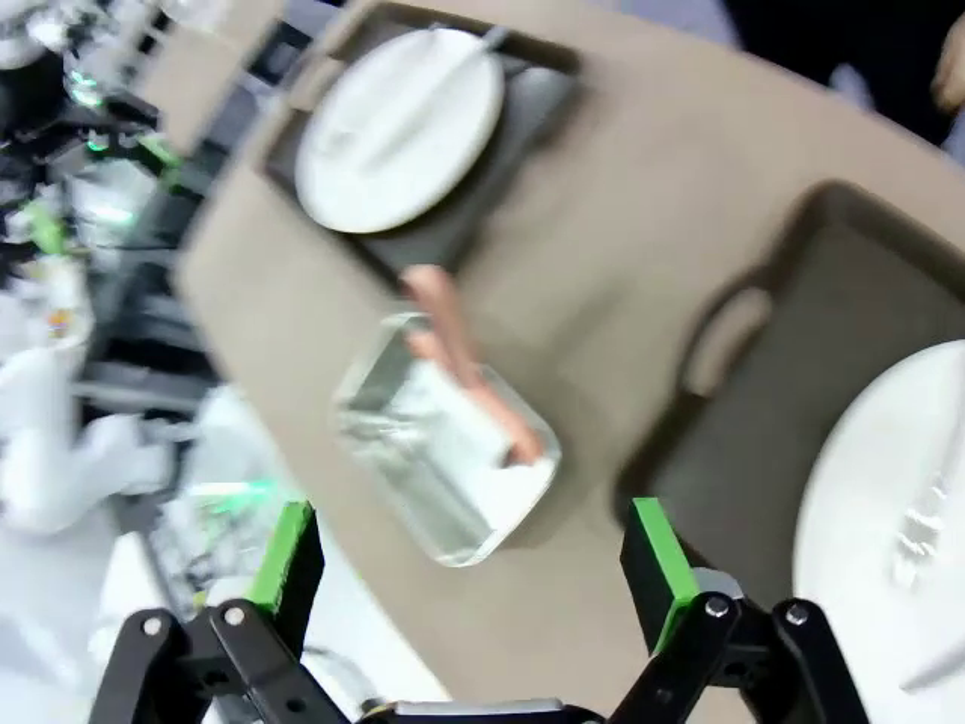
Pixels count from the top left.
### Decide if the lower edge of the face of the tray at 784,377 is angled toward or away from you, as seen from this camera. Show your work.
Normal (right, down, forward): x=-0.51, y=-0.20, z=-0.83
Result: toward

